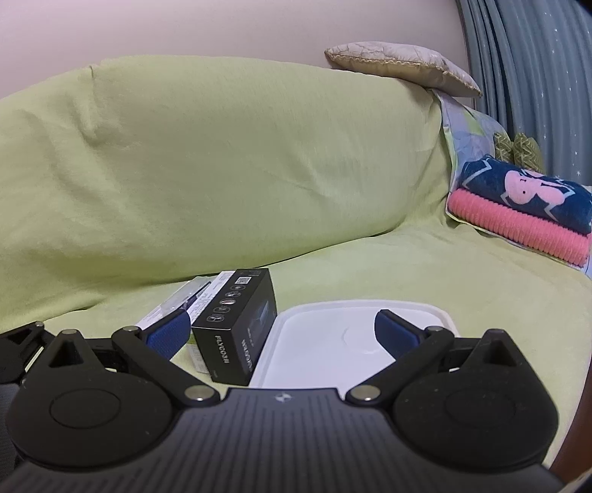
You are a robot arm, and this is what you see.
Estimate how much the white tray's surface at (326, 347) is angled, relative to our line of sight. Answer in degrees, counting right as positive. -1
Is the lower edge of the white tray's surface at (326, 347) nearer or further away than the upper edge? nearer
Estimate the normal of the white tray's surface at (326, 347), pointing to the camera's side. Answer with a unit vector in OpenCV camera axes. [-0.07, -0.92, -0.38]
